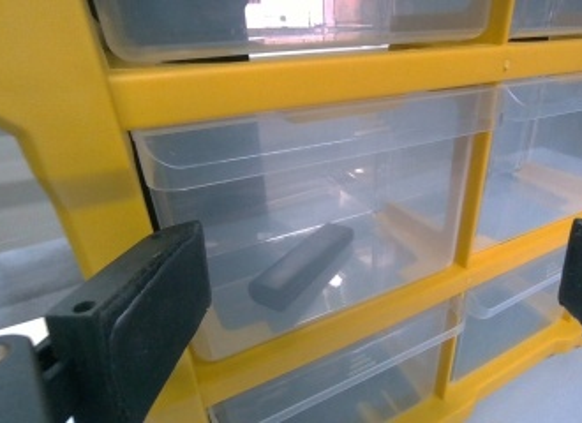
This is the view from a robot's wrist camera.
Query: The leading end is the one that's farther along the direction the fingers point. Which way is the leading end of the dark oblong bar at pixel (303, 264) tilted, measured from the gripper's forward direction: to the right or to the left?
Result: right
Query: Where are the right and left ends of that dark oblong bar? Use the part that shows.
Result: (346, 224) and (258, 305)
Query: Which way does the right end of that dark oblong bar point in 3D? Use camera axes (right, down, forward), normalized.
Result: (0.74, -0.67, 0.06)
